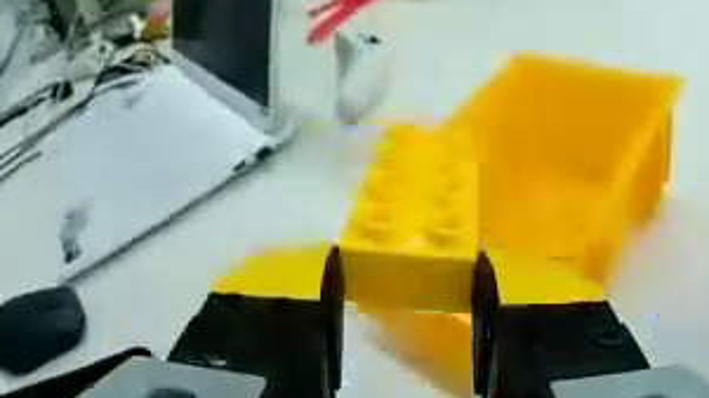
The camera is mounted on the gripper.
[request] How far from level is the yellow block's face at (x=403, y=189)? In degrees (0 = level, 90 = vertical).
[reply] 17 degrees
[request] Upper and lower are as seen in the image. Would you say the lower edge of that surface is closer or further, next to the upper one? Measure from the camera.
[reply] closer
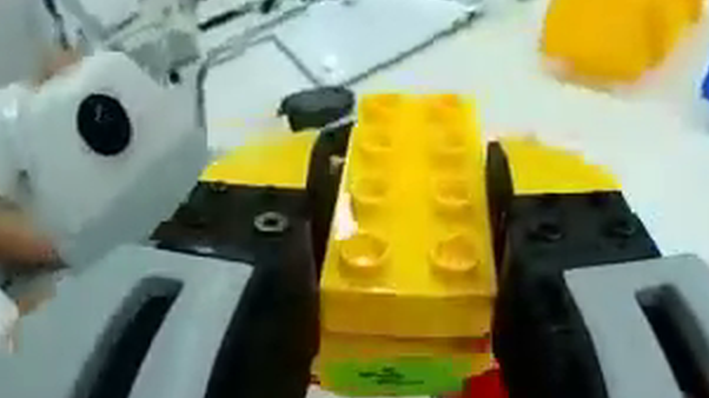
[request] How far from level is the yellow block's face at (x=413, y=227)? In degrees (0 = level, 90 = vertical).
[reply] 18 degrees
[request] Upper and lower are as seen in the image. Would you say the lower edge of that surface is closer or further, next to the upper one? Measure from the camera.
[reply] closer
